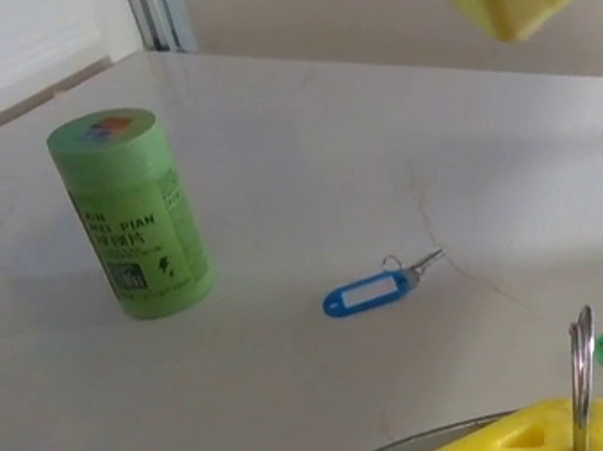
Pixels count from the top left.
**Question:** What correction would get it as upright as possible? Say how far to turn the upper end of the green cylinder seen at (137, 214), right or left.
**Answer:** Turn it 1° right

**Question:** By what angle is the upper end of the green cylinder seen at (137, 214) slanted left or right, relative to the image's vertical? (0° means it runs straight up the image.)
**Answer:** 23° left

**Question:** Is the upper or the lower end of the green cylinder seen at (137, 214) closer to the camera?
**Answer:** The upper end

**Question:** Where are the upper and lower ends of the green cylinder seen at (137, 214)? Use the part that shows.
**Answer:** (94, 113) and (178, 310)

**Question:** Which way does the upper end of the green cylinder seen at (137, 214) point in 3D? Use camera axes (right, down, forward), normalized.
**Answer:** (-0.23, -0.82, -0.52)

